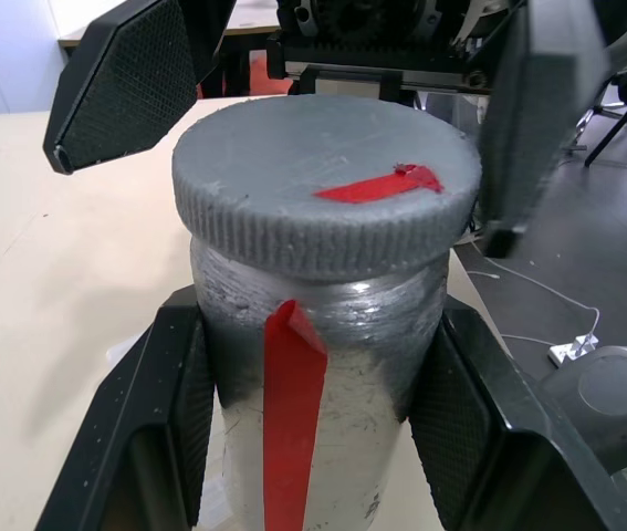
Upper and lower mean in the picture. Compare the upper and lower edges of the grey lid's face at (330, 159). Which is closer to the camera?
lower
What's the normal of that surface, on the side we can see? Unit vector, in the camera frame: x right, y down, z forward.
[0.04, -0.75, -0.66]
